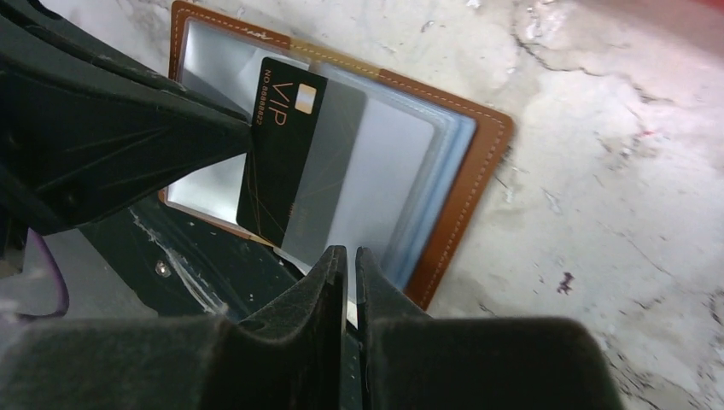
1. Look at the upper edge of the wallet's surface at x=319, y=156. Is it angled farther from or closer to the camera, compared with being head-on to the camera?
Closer to the camera
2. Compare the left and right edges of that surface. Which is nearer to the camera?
The right edge
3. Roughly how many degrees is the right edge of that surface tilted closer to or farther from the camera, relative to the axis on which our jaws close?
Closer to the camera by 23°
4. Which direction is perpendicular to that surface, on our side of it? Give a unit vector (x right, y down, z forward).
[-0.40, 0.26, -0.88]
